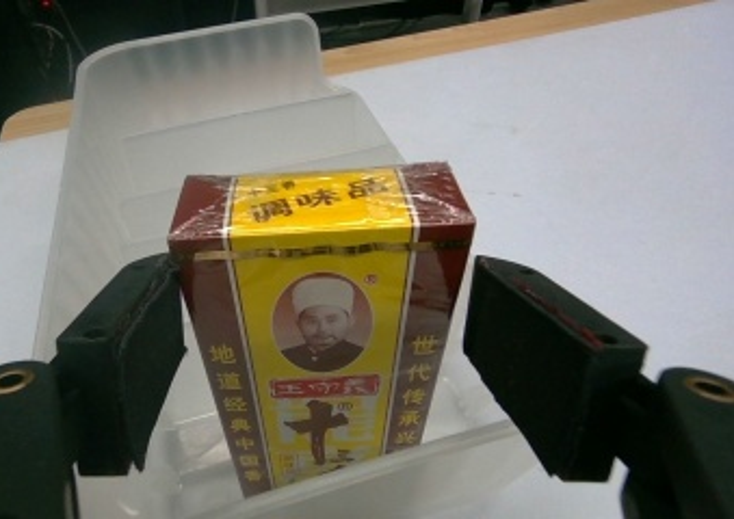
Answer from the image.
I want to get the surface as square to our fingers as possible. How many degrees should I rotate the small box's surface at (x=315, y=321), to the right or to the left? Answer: 0 degrees
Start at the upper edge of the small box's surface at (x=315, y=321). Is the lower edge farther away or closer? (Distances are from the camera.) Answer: farther away
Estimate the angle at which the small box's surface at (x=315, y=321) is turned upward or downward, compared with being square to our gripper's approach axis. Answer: 12 degrees down
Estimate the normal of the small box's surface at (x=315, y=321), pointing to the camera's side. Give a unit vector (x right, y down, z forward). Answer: (0.16, 0.49, -0.86)
